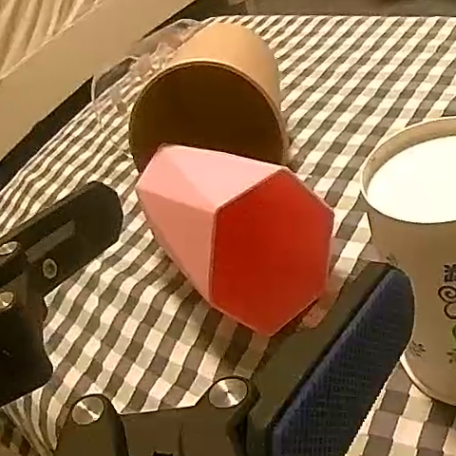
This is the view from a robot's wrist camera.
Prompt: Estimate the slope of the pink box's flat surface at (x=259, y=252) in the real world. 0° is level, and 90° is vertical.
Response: 86°

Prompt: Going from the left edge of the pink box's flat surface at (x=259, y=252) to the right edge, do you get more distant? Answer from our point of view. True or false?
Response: True

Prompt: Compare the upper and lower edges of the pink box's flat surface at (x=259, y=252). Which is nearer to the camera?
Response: Upper

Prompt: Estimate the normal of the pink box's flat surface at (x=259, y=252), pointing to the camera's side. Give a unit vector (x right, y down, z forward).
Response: [0.48, 0.29, -0.83]

